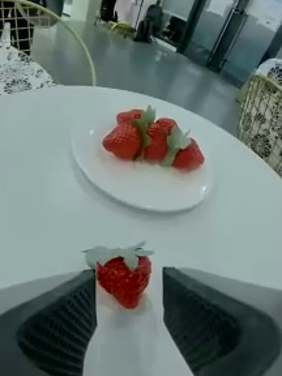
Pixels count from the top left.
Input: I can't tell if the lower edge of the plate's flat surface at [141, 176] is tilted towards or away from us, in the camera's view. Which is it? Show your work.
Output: Normal (right, down, forward): x=0.30, y=-0.59, z=-0.75
Result: Towards.
